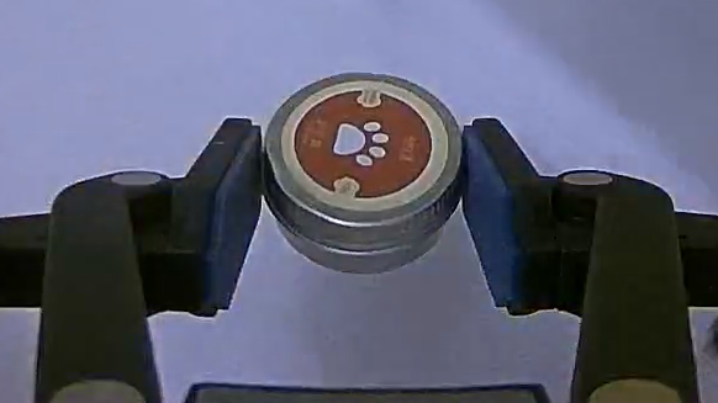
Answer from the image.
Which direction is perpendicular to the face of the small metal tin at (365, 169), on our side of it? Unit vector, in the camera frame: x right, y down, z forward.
x=0.01, y=-0.45, z=-0.90
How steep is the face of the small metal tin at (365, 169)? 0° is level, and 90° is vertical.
19°
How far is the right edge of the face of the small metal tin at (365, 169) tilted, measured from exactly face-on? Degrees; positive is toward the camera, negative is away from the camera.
-1
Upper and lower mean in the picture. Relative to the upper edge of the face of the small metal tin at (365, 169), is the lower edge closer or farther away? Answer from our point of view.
closer
